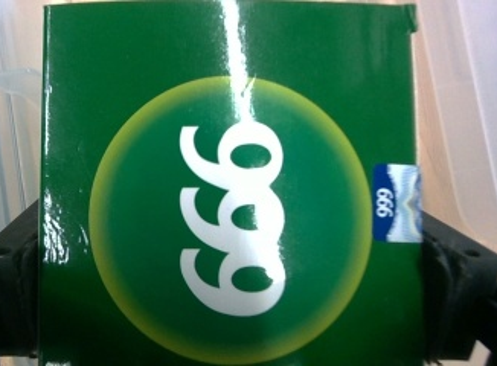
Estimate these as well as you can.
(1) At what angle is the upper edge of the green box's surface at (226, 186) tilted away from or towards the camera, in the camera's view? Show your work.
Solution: Normal (right, down, forward): x=0.18, y=-0.02, z=-0.98
Result: 1° away.
